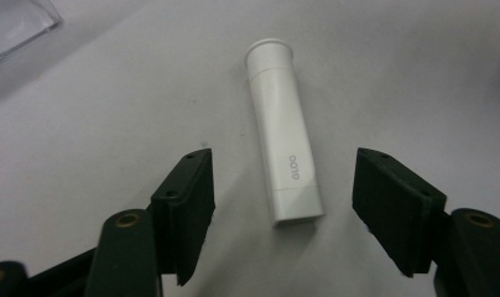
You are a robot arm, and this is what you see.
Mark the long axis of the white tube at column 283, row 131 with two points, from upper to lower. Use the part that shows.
column 264, row 39 and column 300, row 220
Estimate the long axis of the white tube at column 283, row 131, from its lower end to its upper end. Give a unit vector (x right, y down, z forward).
(-0.12, -0.90, 0.41)
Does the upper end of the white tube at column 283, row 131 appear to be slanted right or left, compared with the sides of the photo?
left
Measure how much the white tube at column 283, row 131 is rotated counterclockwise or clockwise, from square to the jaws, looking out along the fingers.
11 degrees counterclockwise
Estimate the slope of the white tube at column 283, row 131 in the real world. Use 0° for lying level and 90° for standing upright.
2 degrees
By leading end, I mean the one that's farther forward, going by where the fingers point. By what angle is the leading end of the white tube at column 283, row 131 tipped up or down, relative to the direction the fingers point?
48 degrees up
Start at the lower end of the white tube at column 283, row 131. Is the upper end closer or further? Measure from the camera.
further
